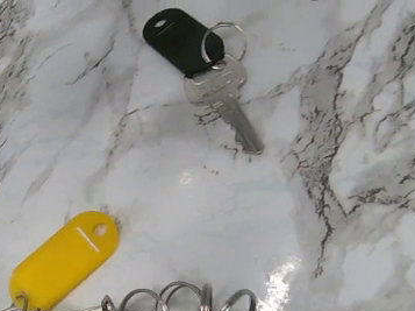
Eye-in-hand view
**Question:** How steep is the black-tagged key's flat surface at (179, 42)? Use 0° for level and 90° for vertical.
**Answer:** 5°

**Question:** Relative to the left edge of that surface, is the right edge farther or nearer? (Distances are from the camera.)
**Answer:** nearer

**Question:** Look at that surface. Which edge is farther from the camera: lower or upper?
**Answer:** upper

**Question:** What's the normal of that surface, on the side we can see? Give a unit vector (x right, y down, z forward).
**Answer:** x=-0.27, y=-0.57, z=-0.78

